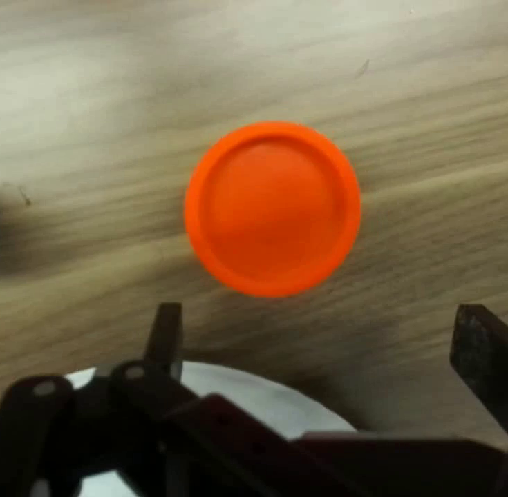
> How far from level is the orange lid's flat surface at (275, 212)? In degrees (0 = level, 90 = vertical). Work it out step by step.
Normal (right, down, forward): (0.02, 0.12, -0.99)
Up: (0.05, 0.17, -0.98)
Result: 3 degrees
